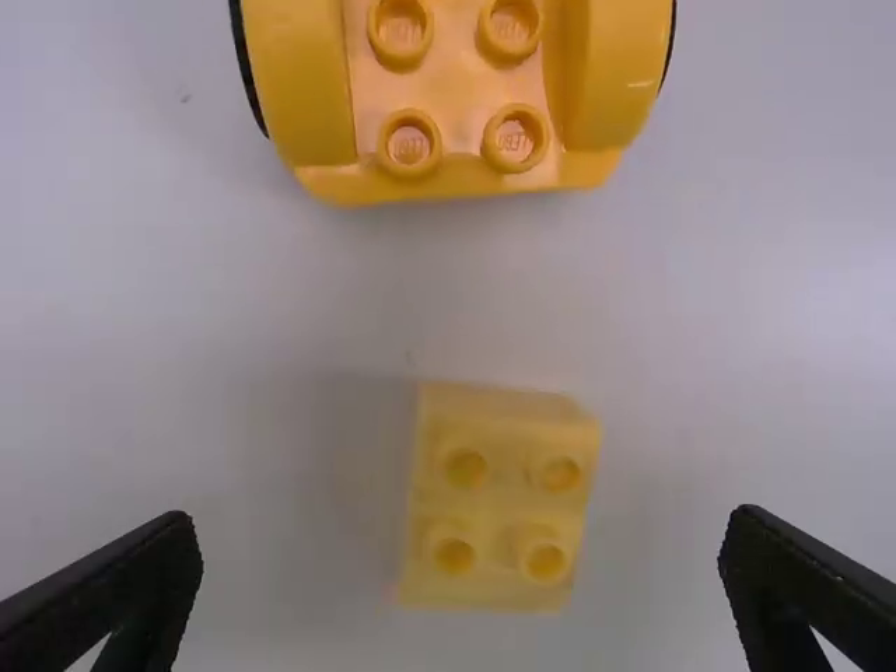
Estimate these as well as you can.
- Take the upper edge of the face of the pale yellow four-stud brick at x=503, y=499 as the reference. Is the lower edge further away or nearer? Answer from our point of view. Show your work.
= Normal (right, down, forward): (0.03, 0.10, -0.99)
Result: further away
